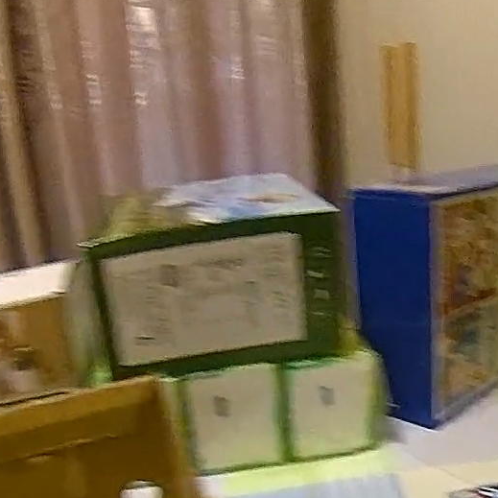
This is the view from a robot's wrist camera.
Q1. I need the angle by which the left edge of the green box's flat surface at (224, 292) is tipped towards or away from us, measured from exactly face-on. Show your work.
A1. Normal (right, down, forward): x=0.10, y=0.19, z=-0.98
Result: 4° towards us.

